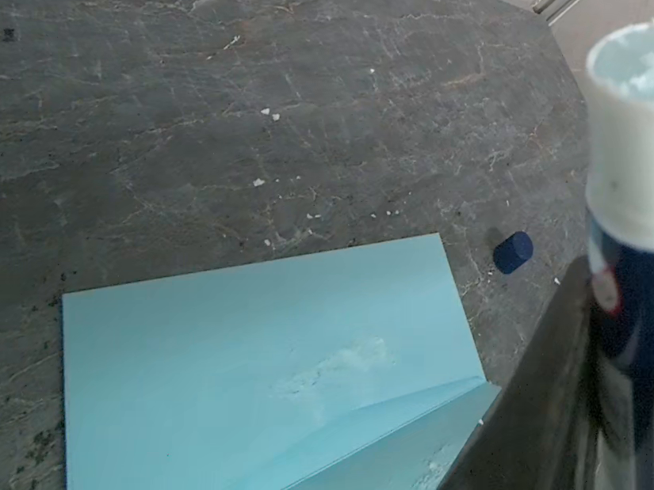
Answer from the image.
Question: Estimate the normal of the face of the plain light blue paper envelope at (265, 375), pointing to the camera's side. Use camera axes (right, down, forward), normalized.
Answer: x=0.51, y=-0.45, z=-0.73

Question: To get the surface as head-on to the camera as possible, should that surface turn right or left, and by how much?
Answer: Turn it left by 29°.

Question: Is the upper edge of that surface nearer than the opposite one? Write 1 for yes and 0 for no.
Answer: 0

